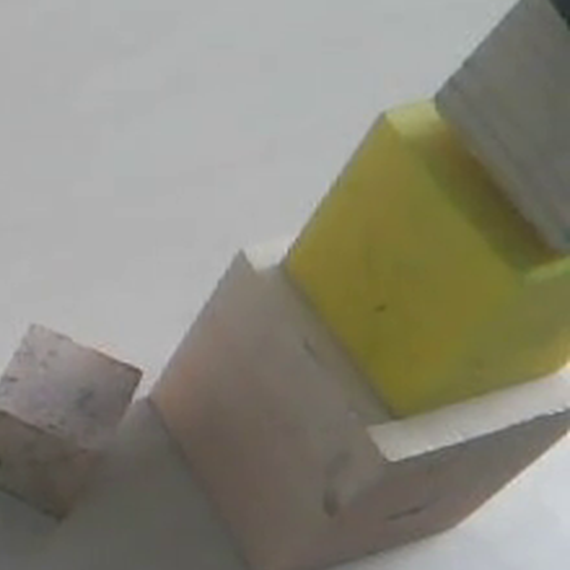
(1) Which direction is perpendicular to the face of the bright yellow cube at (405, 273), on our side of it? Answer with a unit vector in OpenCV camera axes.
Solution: [-0.76, 0.21, -0.62]
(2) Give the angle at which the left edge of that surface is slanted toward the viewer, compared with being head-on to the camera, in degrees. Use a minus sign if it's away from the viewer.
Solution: -46
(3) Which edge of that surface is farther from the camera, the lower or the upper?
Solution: the lower edge
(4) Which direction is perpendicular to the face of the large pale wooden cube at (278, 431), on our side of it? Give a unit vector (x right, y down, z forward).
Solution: [-0.78, 0.19, -0.60]
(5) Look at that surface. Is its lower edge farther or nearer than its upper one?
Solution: farther
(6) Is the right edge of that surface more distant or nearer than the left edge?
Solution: nearer
